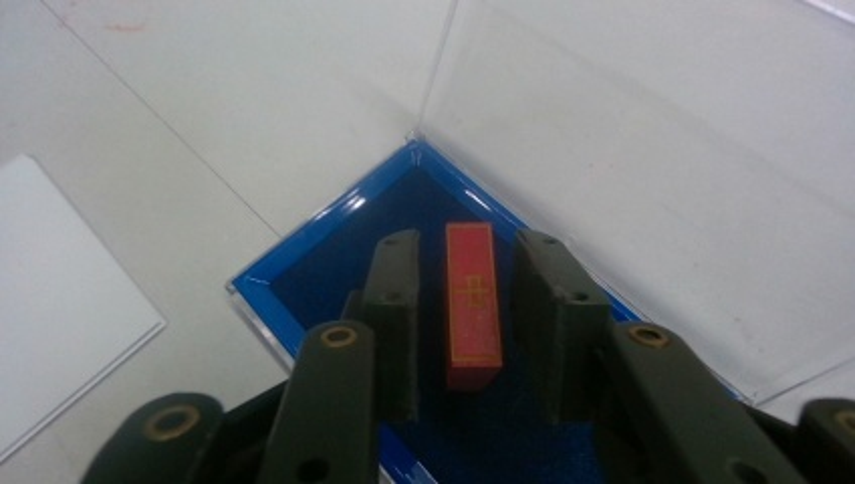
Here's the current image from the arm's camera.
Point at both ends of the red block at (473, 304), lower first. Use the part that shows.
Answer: (477, 392) and (469, 221)
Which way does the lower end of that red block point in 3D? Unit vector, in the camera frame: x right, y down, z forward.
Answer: [0.01, 0.93, -0.38]
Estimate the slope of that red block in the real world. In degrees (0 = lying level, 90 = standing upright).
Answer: 4°
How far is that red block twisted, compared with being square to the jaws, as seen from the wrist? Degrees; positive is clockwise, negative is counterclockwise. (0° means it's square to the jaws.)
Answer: -1
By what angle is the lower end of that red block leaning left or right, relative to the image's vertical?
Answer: Right by 3°
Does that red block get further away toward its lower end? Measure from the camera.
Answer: No
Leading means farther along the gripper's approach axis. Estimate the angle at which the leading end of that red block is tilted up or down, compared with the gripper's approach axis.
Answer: Up by 51°
